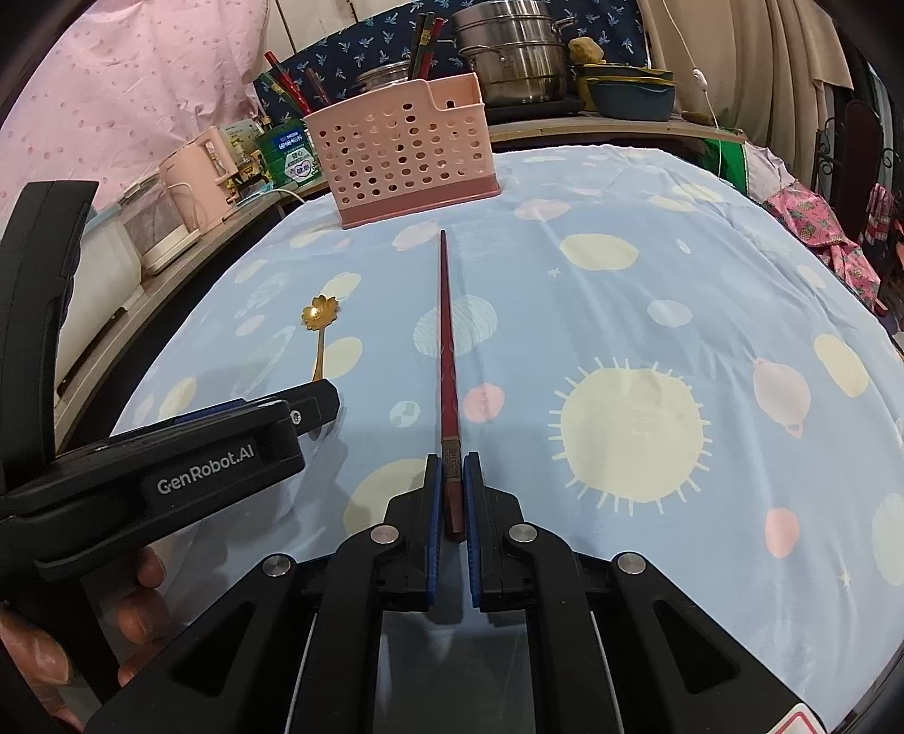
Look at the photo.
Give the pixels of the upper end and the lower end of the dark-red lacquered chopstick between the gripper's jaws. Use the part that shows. (442, 230) and (455, 542)
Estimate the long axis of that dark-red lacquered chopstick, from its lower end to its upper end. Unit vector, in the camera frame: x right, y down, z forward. x=-0.04, y=-0.68, z=0.73
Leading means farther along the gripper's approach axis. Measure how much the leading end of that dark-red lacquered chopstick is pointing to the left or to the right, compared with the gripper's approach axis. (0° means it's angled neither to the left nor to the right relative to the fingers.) 3 degrees left
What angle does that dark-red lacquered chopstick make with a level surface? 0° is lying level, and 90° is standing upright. 1 degree
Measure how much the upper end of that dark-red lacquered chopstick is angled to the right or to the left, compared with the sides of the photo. 2 degrees left
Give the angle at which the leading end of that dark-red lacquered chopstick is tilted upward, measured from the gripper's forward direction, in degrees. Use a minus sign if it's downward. 30
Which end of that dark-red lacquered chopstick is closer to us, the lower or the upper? Lower
